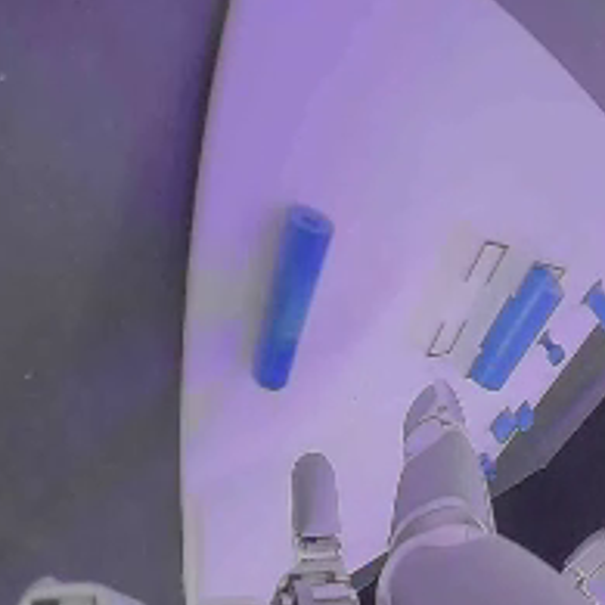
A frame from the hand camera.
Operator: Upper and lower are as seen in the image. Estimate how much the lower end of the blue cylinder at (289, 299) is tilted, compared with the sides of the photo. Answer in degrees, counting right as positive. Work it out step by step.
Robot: Ends: lower (267, 389); upper (314, 209)
Result: -15
